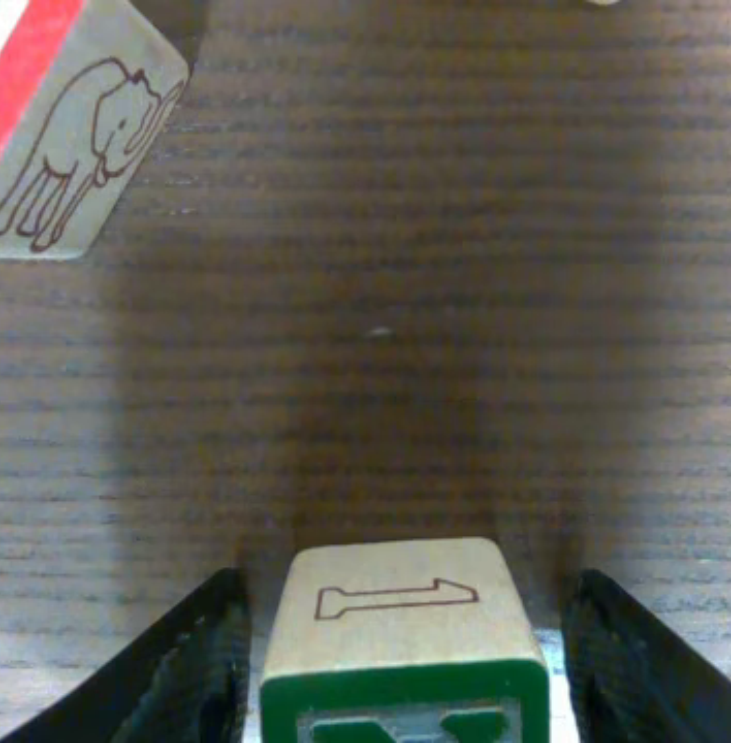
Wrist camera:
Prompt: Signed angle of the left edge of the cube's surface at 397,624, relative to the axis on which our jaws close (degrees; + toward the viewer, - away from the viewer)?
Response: -3

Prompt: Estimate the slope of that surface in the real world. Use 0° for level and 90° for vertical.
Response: 88 degrees

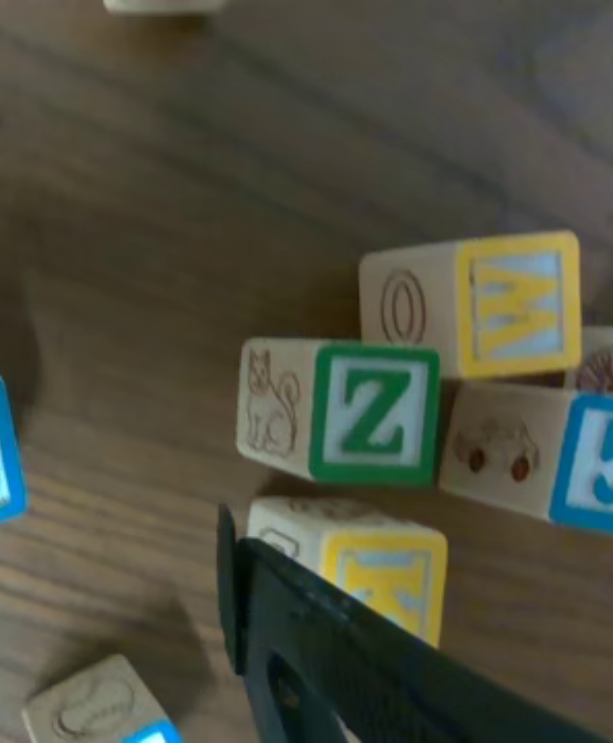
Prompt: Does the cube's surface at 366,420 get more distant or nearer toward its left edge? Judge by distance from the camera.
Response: nearer

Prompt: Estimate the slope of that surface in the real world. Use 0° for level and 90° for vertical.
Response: 1 degree

